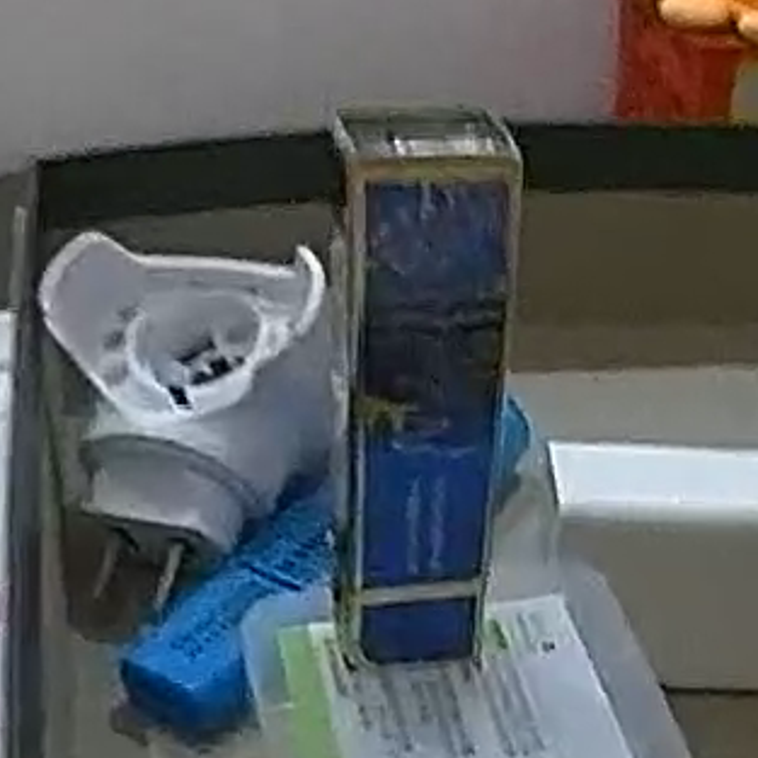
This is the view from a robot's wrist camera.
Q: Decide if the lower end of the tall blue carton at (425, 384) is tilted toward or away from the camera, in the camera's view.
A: Away
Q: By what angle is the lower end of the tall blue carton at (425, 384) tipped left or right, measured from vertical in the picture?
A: Left by 4°
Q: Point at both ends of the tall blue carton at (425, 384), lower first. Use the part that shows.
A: (405, 663) and (441, 108)
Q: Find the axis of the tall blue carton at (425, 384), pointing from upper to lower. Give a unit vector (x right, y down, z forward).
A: [-0.04, 0.86, 0.51]
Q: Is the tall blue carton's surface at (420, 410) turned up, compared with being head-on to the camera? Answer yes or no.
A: No
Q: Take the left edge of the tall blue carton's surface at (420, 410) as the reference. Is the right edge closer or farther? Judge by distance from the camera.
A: Farther
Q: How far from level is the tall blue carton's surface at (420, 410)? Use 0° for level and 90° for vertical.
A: 89°
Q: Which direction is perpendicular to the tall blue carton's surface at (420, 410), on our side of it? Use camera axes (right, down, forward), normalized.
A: [0.16, 0.50, -0.85]
